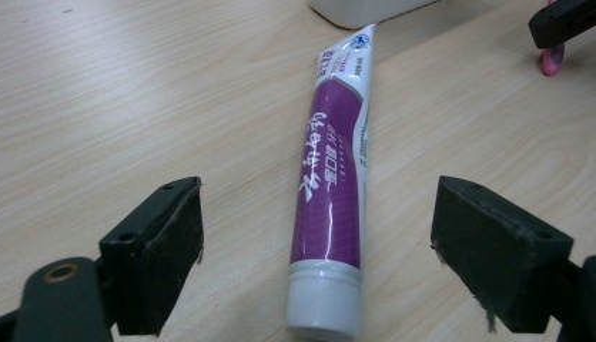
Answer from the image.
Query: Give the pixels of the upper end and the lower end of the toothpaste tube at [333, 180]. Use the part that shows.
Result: [344, 24] and [321, 340]
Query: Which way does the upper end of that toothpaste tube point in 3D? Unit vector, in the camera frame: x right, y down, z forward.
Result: x=0.13, y=-0.80, z=0.59
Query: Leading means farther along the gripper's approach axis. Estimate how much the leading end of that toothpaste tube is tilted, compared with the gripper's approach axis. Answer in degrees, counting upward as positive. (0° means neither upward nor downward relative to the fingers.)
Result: 36
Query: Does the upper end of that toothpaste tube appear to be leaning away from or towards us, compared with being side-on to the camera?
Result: away
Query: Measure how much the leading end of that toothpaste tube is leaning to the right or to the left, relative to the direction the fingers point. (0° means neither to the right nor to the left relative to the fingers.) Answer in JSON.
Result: {"direction": "right", "degrees": 10}
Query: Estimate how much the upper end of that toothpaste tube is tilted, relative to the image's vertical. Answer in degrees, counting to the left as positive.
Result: -4
